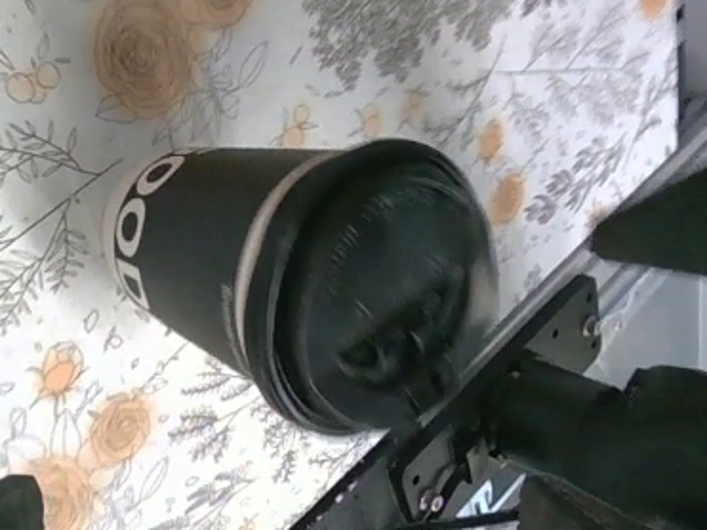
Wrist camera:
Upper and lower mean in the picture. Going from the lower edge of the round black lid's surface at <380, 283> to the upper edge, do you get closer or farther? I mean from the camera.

Closer

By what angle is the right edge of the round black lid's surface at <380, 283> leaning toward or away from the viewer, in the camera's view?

Away by 45°

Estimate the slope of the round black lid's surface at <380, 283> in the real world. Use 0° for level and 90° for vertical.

3°

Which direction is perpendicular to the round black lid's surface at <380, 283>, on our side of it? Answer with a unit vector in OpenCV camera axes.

(0.67, 0.21, -0.71)

